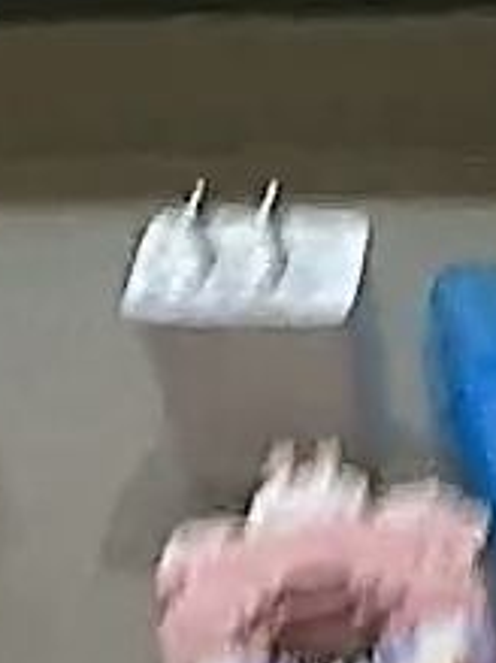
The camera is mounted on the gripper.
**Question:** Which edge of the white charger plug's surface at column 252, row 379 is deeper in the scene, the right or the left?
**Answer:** the left edge

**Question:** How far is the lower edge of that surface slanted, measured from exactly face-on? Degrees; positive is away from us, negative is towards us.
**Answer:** 46

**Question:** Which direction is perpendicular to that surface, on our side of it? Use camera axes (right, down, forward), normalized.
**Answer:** [-0.19, 0.69, -0.70]

